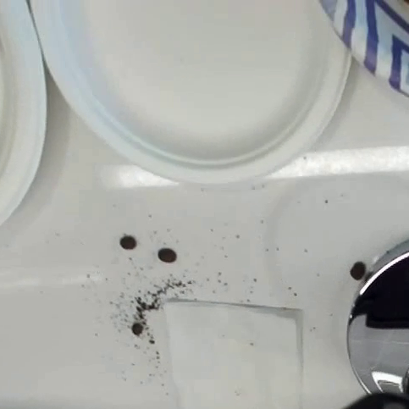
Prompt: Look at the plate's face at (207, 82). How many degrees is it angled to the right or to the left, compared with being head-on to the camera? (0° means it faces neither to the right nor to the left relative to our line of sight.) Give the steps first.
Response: Normal (right, down, forward): [-0.33, 0.27, -0.90]
Result: to the left by 19°

